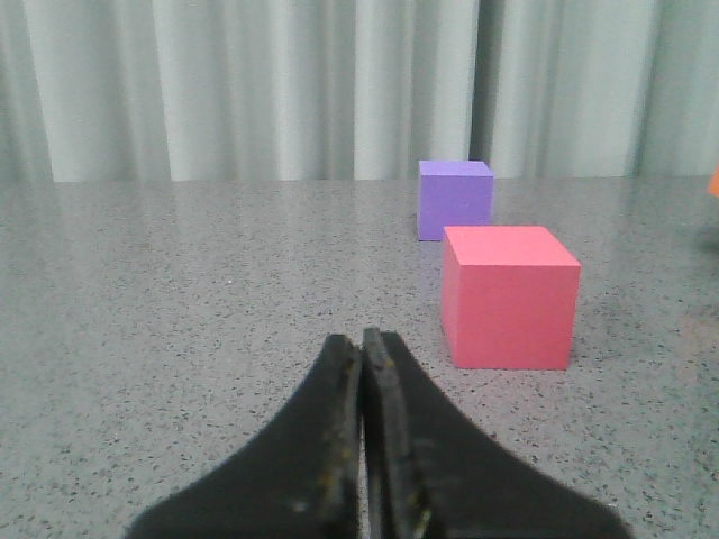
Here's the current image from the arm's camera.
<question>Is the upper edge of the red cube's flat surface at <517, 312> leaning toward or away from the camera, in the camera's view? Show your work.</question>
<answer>Normal (right, down, forward): [-0.04, 0.41, -0.91]
Result: Toward the camera</answer>
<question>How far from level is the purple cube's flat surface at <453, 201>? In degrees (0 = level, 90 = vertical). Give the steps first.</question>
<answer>Normal (right, down, forward): [-0.05, 0.41, -0.91]
Up: [0.00, -0.92, -0.39]
Result: 89 degrees</answer>
